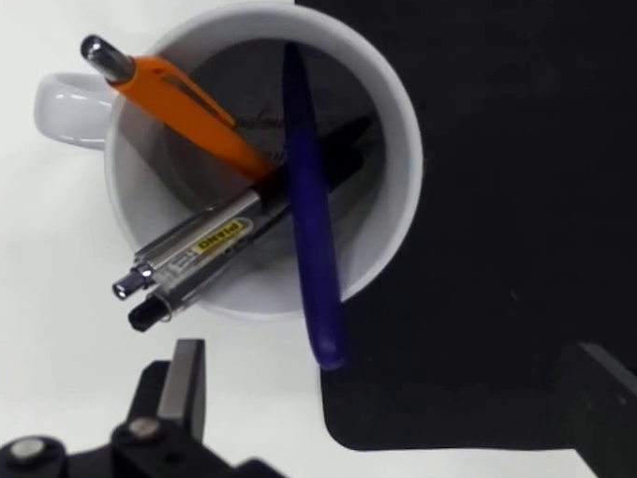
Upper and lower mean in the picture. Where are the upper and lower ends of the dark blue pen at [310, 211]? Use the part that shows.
[291, 42] and [329, 371]
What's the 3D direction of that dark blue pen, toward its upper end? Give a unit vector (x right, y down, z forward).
x=-0.10, y=-0.80, z=0.58
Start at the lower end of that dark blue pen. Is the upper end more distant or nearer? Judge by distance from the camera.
more distant
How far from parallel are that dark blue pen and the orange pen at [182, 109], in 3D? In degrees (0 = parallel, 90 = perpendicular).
75°
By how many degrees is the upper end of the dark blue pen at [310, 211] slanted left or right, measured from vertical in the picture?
7° left
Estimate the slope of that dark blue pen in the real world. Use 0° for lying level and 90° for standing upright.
50°
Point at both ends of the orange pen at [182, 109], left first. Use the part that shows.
[86, 37] and [270, 175]
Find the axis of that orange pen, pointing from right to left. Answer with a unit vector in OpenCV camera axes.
x=-0.39, y=-0.26, z=-0.88
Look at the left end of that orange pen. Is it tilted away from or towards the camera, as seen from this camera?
towards
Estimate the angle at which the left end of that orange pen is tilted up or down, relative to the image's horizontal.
37° up
